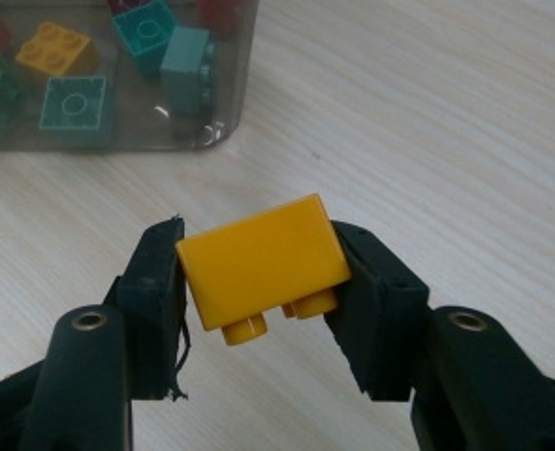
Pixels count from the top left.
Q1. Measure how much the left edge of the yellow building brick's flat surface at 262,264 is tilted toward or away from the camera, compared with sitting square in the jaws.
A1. 1° away.

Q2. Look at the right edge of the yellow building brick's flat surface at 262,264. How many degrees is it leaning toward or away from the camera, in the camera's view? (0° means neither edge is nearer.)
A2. 5° away.

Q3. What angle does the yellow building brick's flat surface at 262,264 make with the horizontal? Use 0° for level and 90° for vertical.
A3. 16°.

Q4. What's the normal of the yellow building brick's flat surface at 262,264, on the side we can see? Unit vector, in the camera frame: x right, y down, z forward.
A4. (0.13, -0.10, -0.99)

